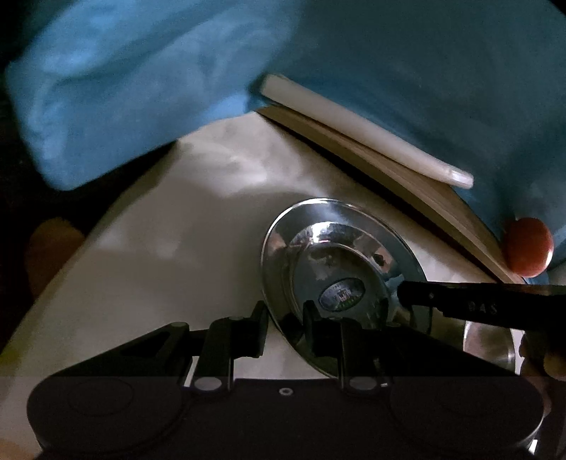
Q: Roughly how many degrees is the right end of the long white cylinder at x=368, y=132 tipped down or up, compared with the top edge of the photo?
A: 28 degrees down.
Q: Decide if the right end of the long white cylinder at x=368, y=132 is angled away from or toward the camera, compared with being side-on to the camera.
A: Away from the camera.
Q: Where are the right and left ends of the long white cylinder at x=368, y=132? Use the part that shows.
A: x=467, y=194 and x=260, y=86
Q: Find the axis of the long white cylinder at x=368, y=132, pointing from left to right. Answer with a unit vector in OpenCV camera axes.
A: [0.93, 0.31, 0.19]
